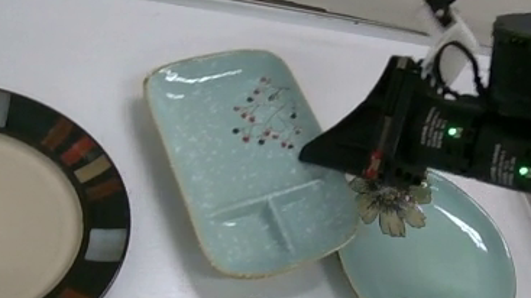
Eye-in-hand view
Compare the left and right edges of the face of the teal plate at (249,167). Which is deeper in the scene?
Right
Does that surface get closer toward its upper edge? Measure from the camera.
No
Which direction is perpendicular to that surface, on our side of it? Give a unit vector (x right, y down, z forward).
x=0.21, y=-0.54, z=-0.81
